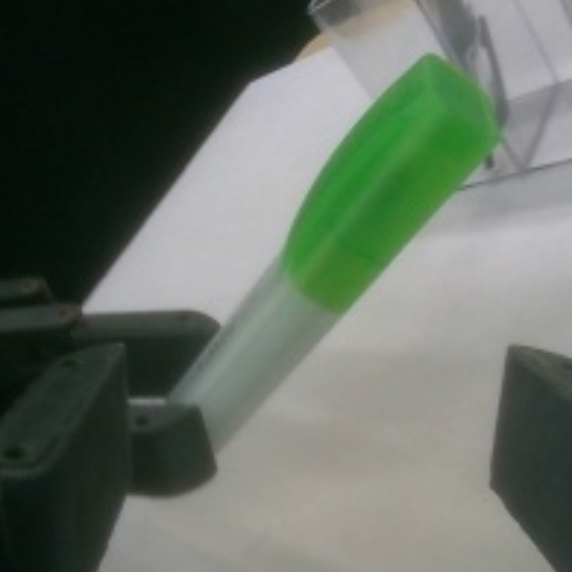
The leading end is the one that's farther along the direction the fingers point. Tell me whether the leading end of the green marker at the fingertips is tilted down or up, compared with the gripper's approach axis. Down.
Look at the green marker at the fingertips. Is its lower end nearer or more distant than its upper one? More distant.
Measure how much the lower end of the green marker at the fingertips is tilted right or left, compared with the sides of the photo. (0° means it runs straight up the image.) 38° left.
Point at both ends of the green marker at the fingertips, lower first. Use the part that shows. [195, 431] and [466, 79]
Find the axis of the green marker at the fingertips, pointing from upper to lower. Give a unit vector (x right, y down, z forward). [-0.49, 0.66, 0.56]
